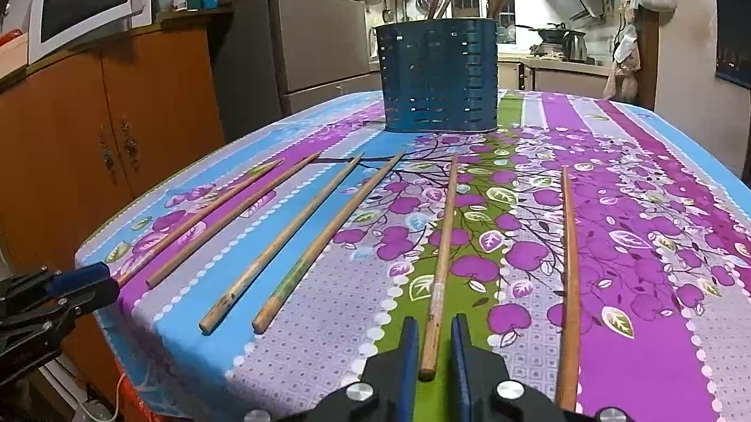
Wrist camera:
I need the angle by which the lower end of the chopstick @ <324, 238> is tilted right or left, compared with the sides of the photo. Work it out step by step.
Ends: lower <253, 331>; upper <402, 150>
Result: left by 40°
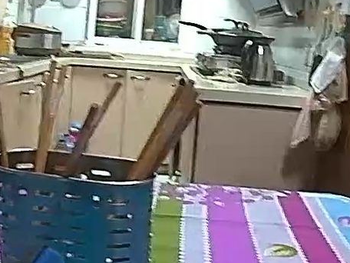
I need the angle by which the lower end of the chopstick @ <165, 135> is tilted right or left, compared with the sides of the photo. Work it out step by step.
Ends: lower <136, 183>; upper <194, 87>
Result: left by 31°
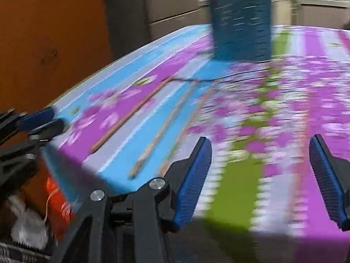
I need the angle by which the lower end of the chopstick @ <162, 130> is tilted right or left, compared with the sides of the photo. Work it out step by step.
Ends: lower <130, 179>; upper <196, 82>
Result: left by 34°
